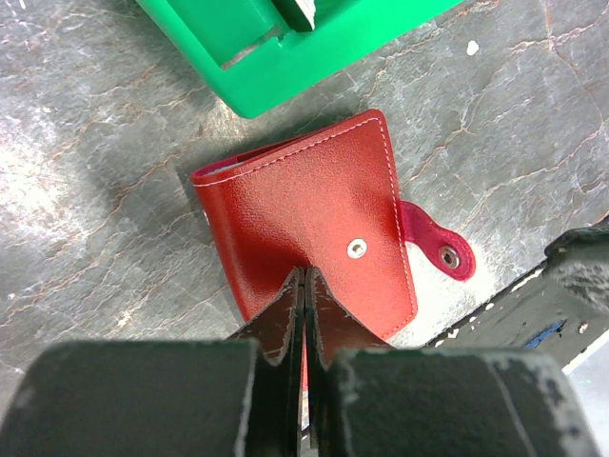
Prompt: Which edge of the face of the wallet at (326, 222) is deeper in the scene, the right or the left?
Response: Right.

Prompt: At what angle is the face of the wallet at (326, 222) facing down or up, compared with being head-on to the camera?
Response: Down by 19°.

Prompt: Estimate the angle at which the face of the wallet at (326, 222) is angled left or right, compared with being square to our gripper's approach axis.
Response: Right by 27°.

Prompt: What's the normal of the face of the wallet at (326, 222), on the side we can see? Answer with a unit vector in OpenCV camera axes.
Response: x=0.40, y=0.30, z=-0.87

